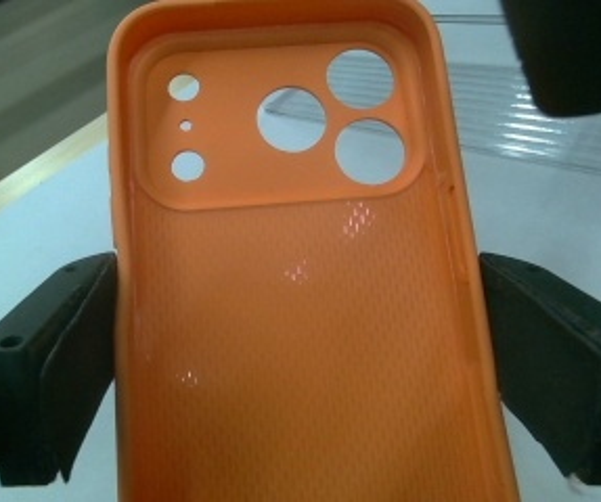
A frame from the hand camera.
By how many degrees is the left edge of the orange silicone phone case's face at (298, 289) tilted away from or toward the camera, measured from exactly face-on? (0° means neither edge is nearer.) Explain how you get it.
Normal (right, down, forward): [0.11, -0.19, -0.98]
Result: 6° toward
